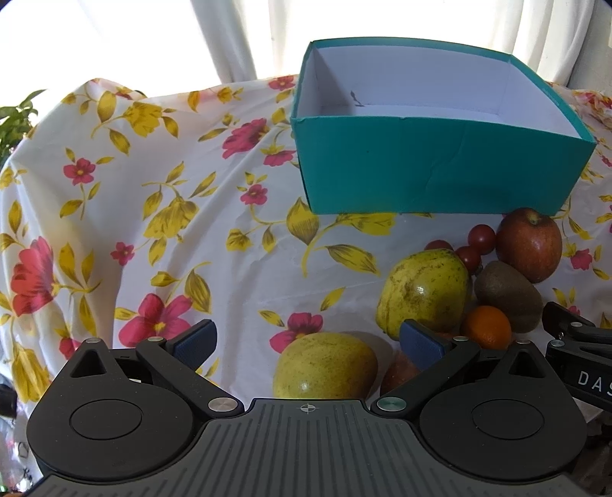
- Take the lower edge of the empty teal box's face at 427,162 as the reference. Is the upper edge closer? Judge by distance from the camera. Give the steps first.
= Normal (right, down, forward): x=-0.08, y=0.86, z=-0.50
Result: Yes.
